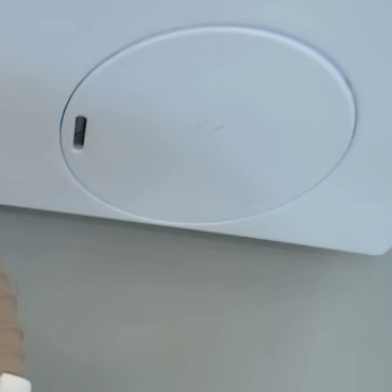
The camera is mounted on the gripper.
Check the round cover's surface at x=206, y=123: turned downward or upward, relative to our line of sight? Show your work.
Normal (right, down, forward): (-0.12, 0.84, -0.52)
Result: Downward
